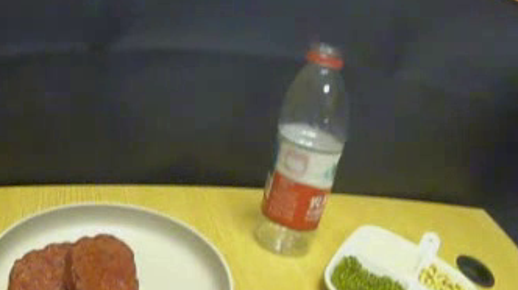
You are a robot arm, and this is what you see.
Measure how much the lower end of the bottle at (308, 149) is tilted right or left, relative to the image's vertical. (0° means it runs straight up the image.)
12 deg left
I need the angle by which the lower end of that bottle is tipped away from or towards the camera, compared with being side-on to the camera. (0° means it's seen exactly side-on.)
12 deg away
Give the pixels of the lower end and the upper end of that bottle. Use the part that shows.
(279, 254) and (323, 43)
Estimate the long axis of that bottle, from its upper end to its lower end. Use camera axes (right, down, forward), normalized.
[-0.20, 0.96, 0.21]
